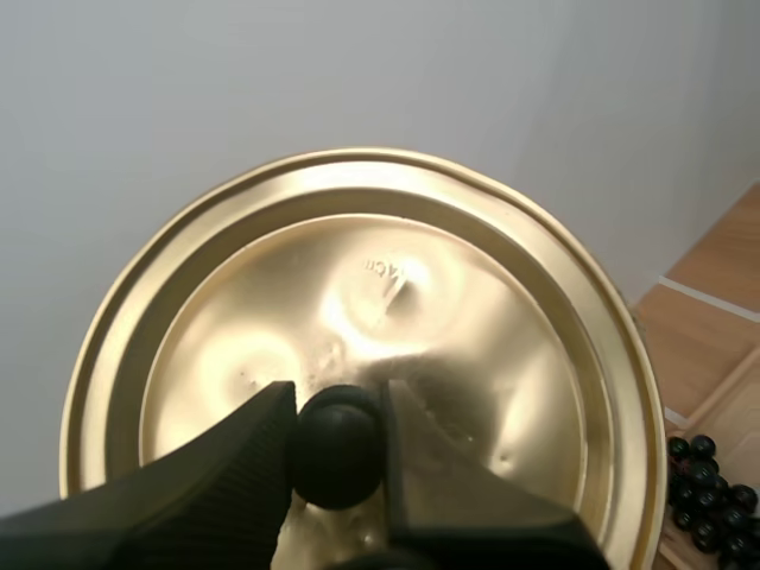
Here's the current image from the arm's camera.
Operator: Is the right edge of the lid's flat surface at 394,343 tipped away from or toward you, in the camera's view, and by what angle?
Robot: Toward me by 4 degrees.
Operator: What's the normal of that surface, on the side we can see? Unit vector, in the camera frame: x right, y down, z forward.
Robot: [-0.10, -0.10, -0.99]
